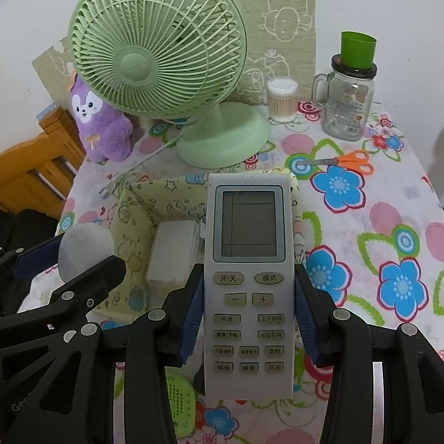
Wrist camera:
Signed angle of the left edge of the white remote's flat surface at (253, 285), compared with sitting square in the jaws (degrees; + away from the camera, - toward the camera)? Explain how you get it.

Normal (right, down, forward): [-0.13, -0.26, -0.96]
Line between the fingertips: [0.99, 0.01, -0.11]
Result: 1

